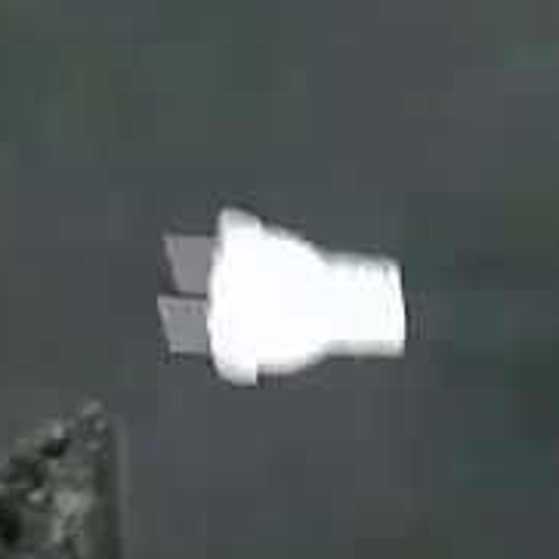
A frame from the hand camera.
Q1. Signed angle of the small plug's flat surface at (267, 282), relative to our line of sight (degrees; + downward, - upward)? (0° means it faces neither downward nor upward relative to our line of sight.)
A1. 11

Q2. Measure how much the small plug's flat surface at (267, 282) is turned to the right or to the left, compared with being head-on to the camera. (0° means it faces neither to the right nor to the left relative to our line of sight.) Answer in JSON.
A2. {"direction": "right", "degrees": 18}

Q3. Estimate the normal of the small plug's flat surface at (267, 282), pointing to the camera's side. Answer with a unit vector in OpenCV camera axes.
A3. x=0.32, y=0.19, z=-0.93

